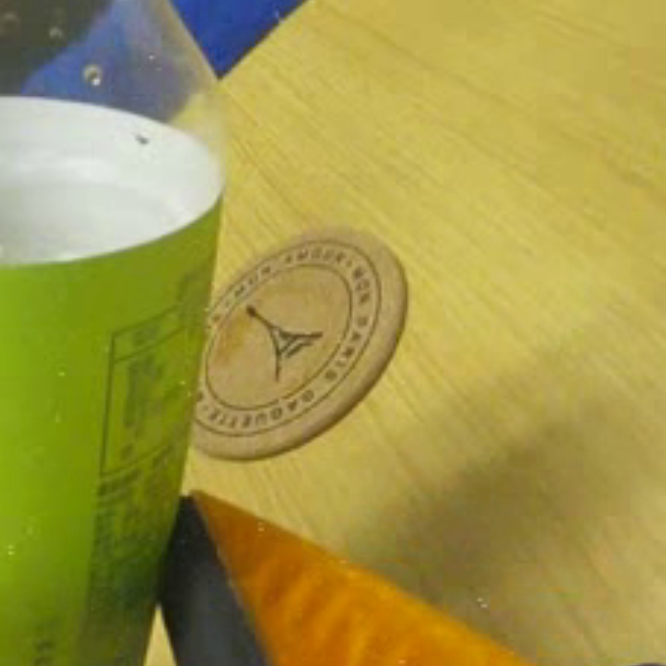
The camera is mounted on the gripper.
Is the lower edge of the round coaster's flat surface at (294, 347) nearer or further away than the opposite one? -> Nearer.
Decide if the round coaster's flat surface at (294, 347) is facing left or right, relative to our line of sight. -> Left.
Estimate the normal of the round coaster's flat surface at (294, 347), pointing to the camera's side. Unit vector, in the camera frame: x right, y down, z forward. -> x=-0.53, y=-0.52, z=-0.67
